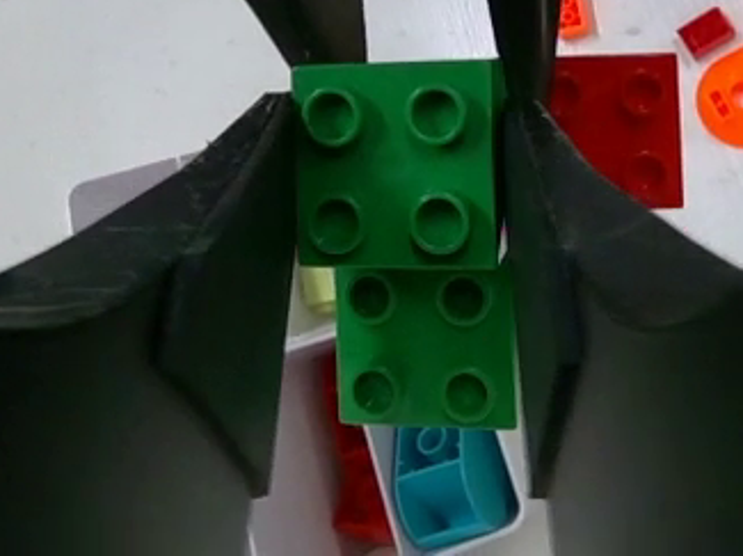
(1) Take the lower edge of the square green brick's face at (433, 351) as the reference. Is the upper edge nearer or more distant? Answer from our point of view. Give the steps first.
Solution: Normal (right, down, forward): x=-0.21, y=0.41, z=-0.89
Result: nearer
